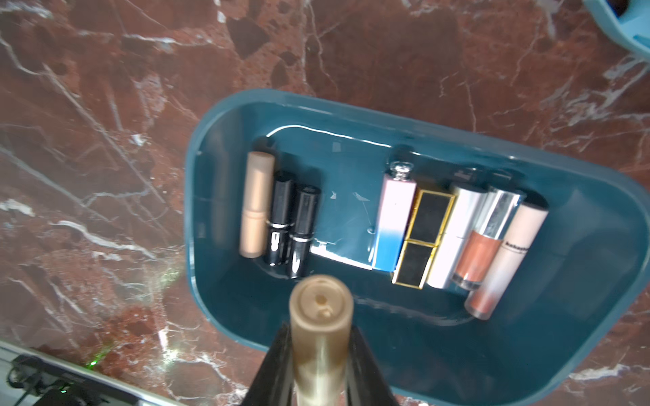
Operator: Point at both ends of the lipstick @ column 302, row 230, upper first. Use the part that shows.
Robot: column 310, row 185 and column 293, row 278
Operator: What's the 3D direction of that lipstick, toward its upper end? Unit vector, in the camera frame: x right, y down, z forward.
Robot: (0.20, -0.92, -0.35)
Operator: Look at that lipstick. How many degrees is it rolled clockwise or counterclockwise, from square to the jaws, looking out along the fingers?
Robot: 11° CW
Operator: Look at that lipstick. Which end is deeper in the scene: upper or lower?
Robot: lower
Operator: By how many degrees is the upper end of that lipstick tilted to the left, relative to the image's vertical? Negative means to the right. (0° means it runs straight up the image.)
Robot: -10
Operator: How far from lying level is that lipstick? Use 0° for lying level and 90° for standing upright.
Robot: 1°
